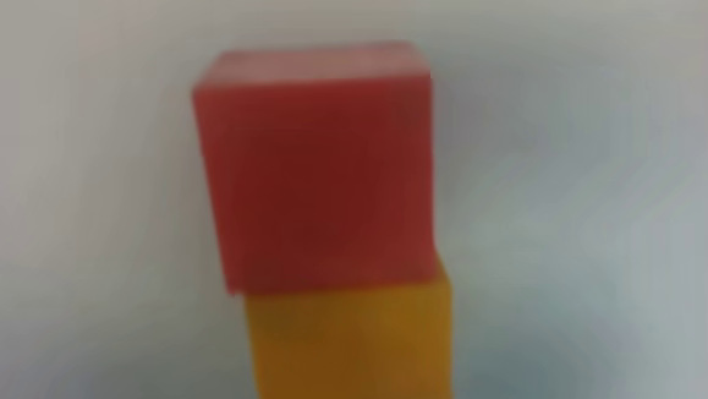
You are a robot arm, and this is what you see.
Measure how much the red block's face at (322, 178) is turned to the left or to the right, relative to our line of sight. to the right by 1 degree
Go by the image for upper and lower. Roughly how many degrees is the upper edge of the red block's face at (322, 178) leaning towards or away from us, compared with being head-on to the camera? towards us by 18 degrees
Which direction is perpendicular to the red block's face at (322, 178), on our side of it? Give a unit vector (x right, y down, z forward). x=0.05, y=0.34, z=-0.94
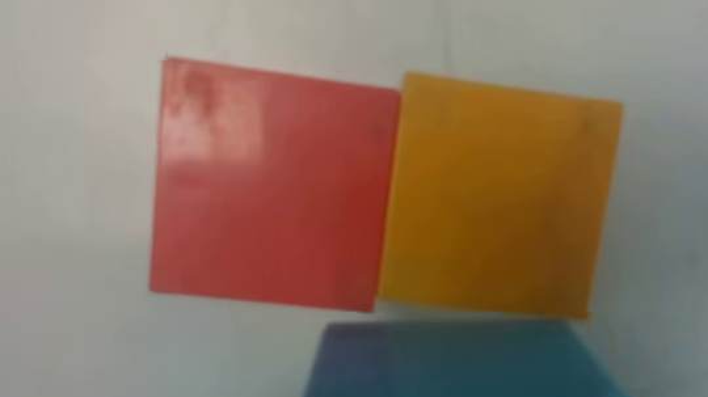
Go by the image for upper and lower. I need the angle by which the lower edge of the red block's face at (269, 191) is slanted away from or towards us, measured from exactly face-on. 0 degrees
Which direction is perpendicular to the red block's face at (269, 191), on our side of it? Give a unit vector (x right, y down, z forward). x=-0.02, y=0.00, z=-1.00
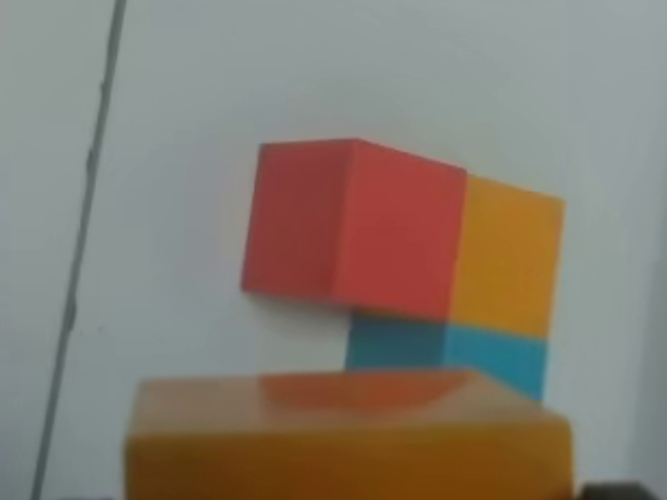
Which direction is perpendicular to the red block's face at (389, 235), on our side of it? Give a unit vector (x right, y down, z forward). x=0.60, y=0.05, z=-0.79
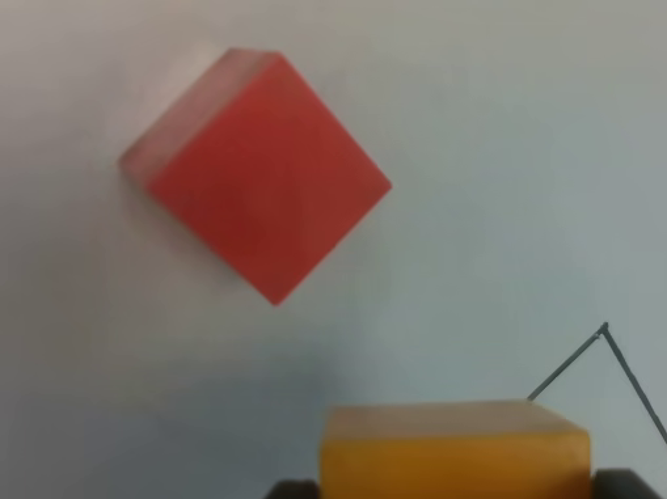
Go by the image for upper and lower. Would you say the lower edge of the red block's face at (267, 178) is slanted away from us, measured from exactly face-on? yes
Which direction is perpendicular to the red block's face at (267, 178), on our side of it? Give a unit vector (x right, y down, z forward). x=0.34, y=0.27, z=-0.90
